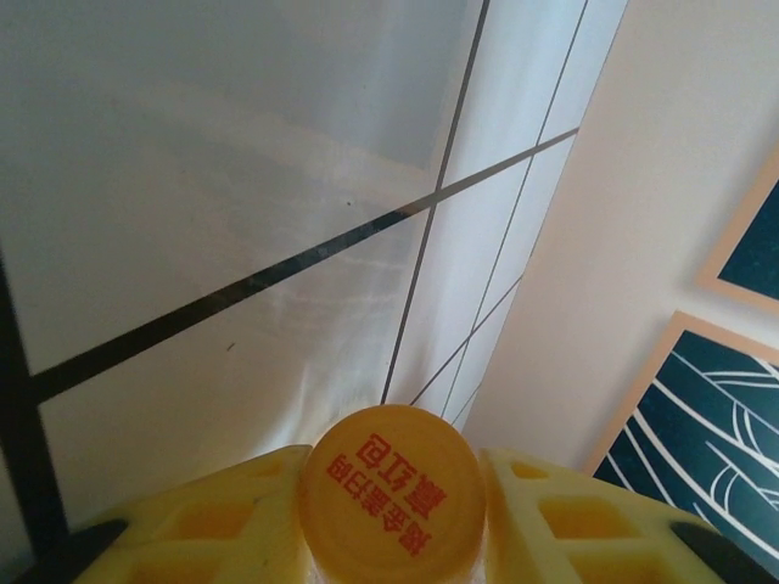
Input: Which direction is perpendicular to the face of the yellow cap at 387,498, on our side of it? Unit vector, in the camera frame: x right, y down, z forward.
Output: x=0.02, y=-0.59, z=-0.81
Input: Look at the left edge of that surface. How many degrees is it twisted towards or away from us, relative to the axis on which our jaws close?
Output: 1° towards
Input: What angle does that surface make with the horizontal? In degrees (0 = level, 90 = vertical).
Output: 86°
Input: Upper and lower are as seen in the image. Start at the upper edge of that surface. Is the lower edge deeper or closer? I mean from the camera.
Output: closer
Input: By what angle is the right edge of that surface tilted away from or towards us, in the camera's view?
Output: 1° away
